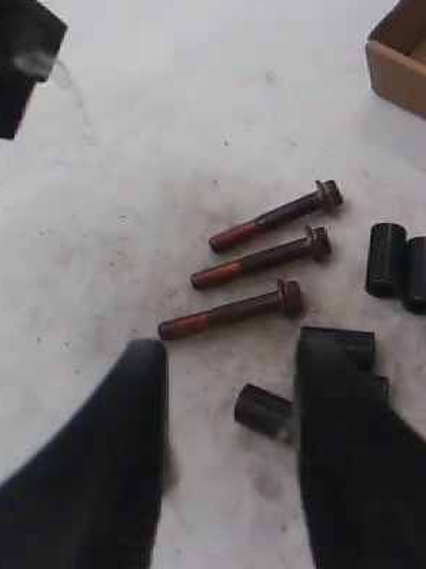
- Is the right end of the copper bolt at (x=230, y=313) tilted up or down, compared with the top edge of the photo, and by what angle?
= up by 15 degrees
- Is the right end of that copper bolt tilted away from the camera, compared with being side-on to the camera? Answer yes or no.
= no
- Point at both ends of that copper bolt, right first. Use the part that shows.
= (x=302, y=294) and (x=158, y=333)
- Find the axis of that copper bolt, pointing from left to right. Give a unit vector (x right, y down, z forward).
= [0.94, -0.25, -0.22]
